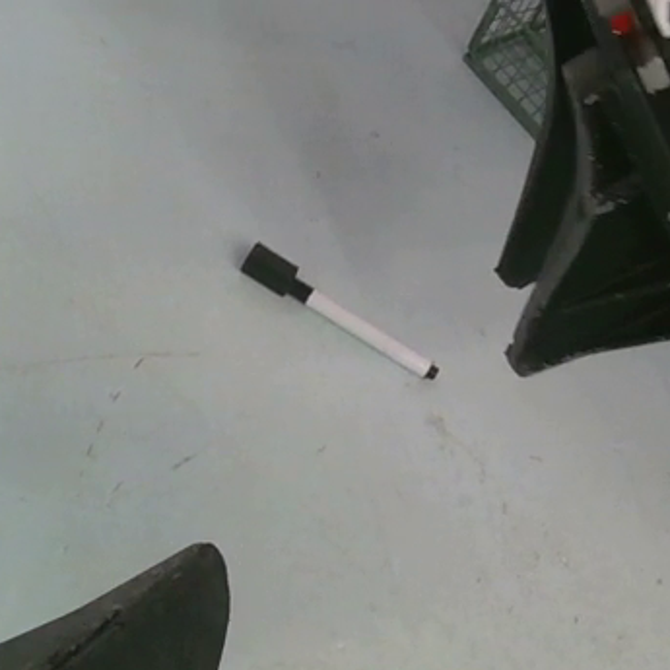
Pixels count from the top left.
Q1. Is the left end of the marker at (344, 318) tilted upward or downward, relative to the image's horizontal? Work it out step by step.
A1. Ends: left (247, 257); right (436, 377)
Result: Up.

